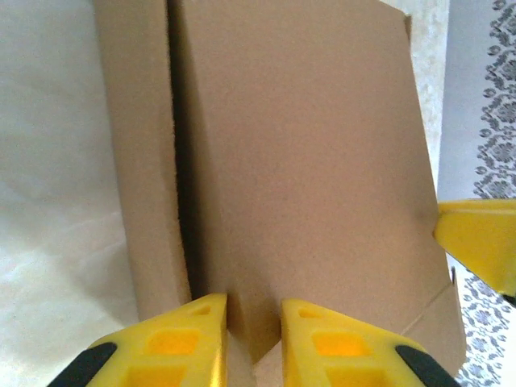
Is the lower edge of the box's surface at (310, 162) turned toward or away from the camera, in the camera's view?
Toward.

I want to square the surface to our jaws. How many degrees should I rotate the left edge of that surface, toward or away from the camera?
Turn it 39° away from the camera.

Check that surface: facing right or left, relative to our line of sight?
Right.

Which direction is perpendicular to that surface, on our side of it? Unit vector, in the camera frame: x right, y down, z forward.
[0.64, -0.08, -0.76]

